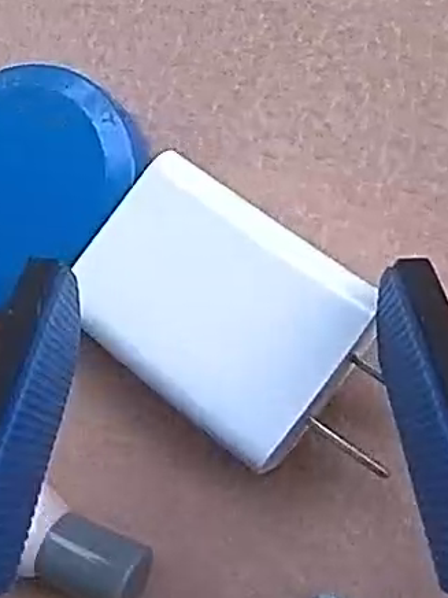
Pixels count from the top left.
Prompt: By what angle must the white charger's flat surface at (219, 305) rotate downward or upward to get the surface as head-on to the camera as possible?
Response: turn it 5 deg down

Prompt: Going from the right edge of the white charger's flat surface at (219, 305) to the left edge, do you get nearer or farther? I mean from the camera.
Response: farther

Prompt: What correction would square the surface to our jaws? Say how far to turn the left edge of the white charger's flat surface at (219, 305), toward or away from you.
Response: turn it 17 deg toward me

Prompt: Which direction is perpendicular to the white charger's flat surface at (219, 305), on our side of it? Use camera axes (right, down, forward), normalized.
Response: [-0.30, -0.09, -0.95]

